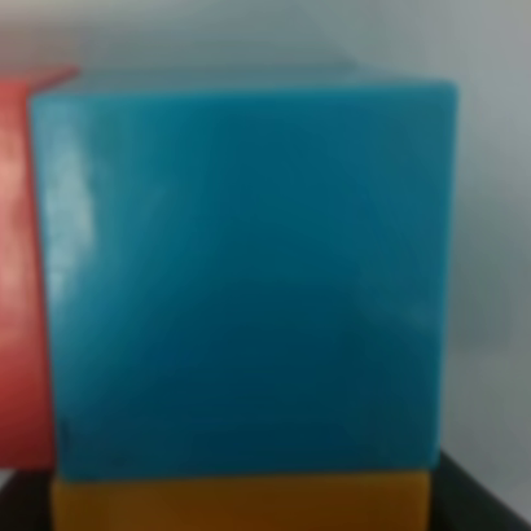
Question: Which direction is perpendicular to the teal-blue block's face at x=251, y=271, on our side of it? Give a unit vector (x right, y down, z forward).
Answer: (0.10, 0.28, -0.96)

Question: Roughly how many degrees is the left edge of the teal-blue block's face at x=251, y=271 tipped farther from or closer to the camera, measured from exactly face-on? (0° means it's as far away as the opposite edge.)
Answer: Closer by 5°.

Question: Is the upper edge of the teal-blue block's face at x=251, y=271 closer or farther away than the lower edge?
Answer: Closer.

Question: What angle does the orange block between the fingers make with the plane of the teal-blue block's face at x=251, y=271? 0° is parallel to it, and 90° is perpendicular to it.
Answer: 0°.

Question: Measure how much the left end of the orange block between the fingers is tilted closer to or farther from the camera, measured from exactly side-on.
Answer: Closer by 3°.

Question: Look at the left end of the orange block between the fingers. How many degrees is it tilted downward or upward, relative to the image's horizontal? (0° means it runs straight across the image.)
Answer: Down by 2°.

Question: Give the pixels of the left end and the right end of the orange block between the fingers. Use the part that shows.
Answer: x=52, y=524 and x=433, y=512

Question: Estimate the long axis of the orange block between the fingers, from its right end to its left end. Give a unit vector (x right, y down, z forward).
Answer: (-1.00, 0.03, -0.09)

